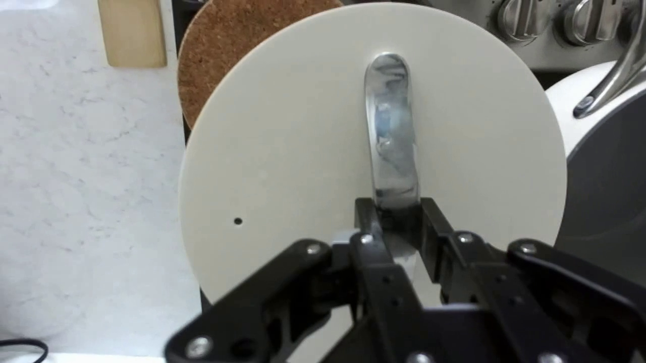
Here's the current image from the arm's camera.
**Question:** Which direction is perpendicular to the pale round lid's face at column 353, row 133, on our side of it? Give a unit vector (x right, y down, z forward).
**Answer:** (0.02, 0.26, -0.96)

